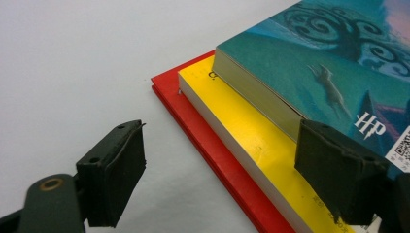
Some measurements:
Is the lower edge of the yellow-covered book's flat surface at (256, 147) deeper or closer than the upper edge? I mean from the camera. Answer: closer
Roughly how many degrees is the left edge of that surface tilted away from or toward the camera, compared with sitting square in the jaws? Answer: 2 degrees toward the camera
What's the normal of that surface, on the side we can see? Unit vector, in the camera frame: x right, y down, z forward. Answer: [0.03, -0.54, -0.84]
